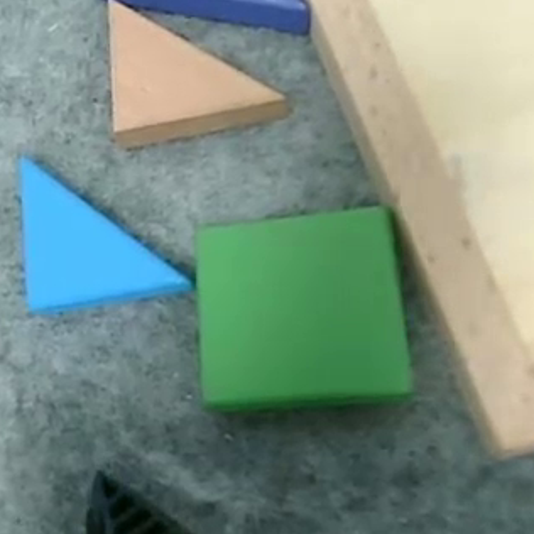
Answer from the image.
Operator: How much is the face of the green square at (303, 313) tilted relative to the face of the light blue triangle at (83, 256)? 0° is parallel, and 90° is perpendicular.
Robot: 2 deg
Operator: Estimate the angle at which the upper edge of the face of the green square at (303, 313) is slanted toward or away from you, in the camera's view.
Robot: away by 17 deg
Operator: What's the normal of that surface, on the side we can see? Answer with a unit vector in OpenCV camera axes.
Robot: (-0.01, -0.35, -0.94)
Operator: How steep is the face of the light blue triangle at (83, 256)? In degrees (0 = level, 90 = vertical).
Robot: 2 deg
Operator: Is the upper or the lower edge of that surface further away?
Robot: upper
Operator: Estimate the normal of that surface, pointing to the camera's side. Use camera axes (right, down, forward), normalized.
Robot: (0.02, -0.33, -0.94)
